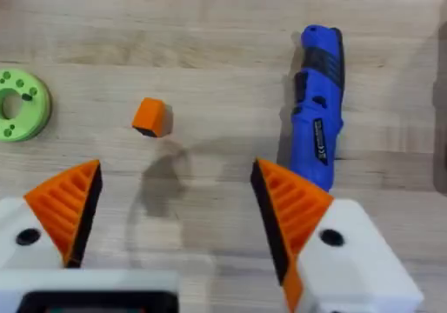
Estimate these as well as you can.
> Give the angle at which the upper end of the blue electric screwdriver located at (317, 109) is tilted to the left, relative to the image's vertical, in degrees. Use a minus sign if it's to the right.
-7
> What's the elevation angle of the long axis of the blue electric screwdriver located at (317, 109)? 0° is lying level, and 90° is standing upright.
4°.
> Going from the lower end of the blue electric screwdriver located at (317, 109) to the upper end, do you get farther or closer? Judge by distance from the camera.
Farther.
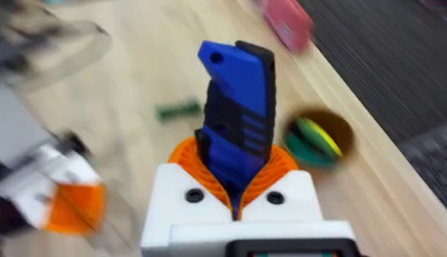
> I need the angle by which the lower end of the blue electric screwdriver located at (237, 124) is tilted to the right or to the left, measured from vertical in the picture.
Left by 4°.
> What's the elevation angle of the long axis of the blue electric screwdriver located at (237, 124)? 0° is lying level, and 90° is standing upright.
54°.
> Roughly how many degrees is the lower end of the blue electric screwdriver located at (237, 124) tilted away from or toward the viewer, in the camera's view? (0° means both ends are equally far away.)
Away by 25°.
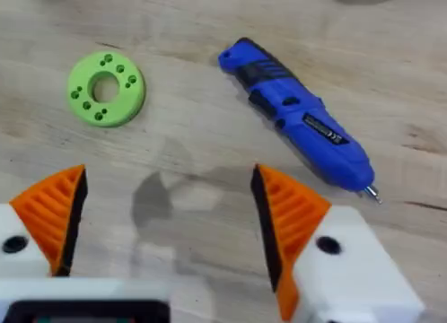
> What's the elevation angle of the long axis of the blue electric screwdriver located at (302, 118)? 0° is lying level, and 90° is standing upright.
7°.
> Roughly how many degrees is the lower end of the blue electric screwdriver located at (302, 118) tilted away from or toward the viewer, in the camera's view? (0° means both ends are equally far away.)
Toward by 4°.
